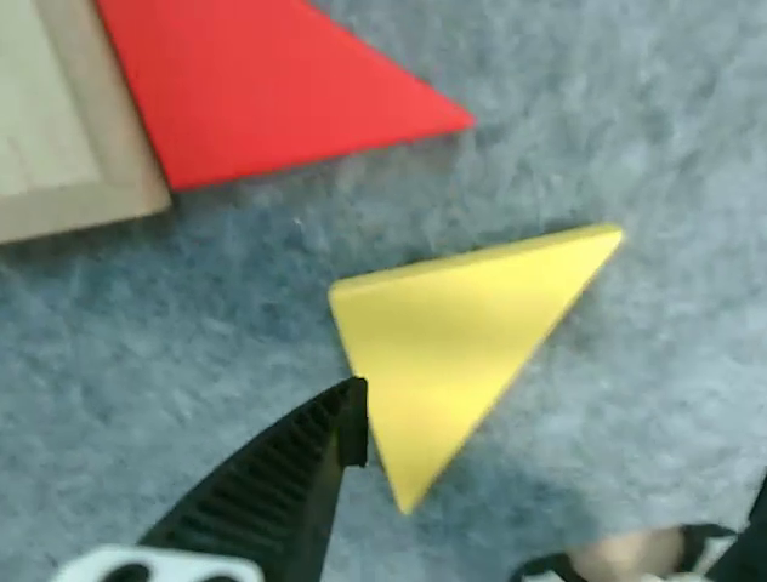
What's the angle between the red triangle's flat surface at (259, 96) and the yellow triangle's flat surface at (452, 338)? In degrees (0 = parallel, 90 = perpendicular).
2°
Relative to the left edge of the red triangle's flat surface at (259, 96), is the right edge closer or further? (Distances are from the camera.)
closer
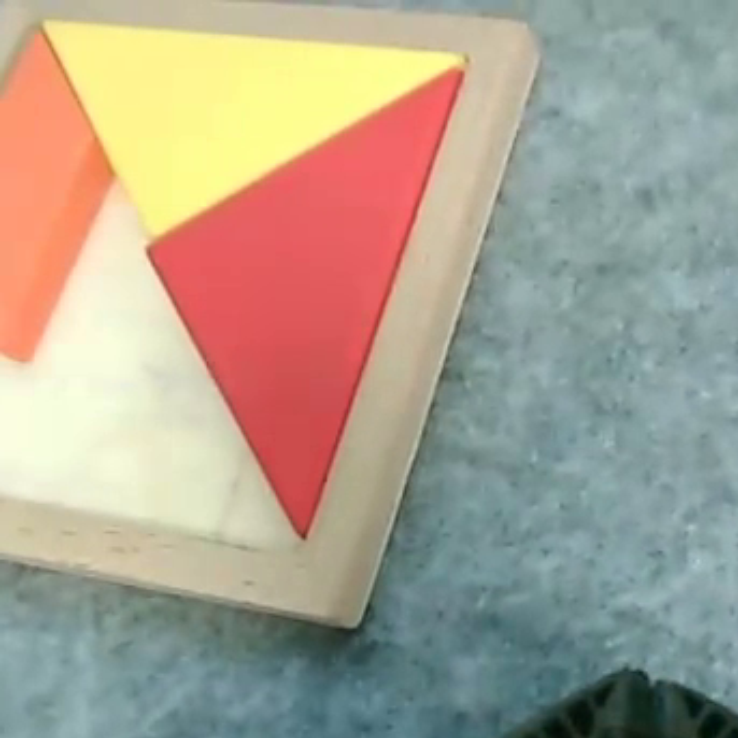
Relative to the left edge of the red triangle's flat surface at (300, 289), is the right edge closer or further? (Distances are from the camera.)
closer
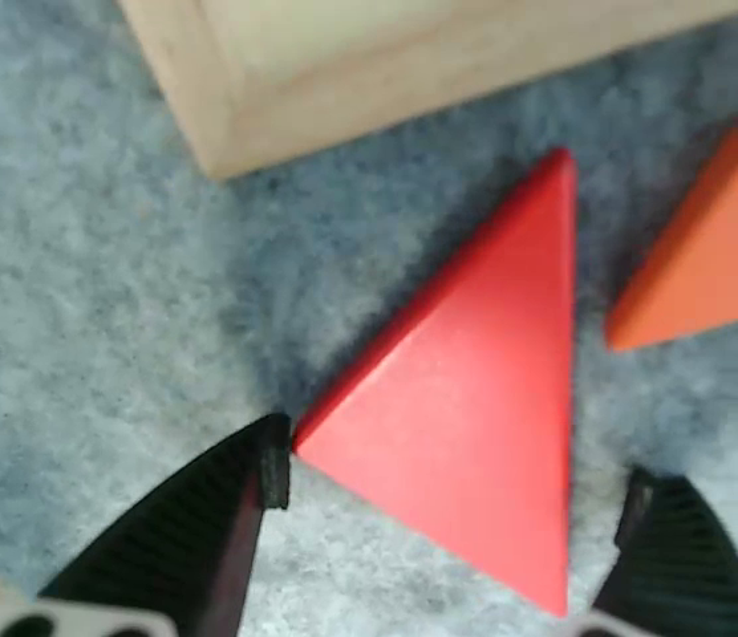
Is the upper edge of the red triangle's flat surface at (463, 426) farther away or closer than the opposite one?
closer
